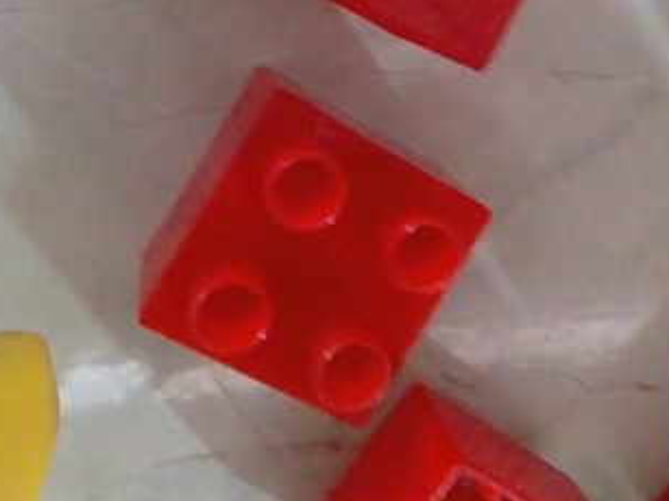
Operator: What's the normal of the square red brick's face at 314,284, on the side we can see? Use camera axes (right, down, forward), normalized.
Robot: (0.15, 0.28, -0.95)
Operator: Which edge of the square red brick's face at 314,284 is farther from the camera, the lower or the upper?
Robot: lower
